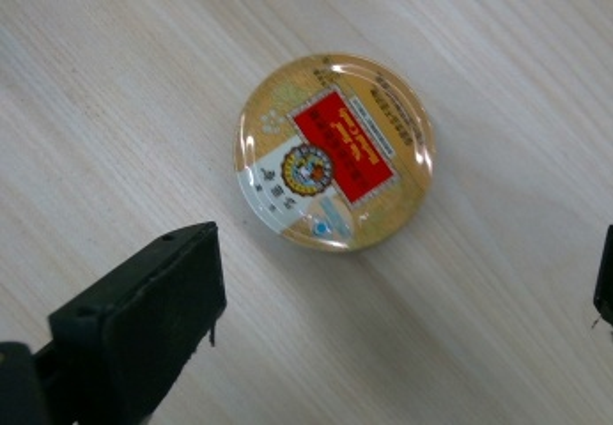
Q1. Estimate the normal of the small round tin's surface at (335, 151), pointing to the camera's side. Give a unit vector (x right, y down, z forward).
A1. x=-0.12, y=-0.07, z=-0.99

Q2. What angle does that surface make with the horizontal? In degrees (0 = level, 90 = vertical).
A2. 2 degrees

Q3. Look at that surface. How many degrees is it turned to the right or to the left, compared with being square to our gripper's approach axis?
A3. to the right by 3 degrees

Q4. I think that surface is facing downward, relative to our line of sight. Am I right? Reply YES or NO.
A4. NO

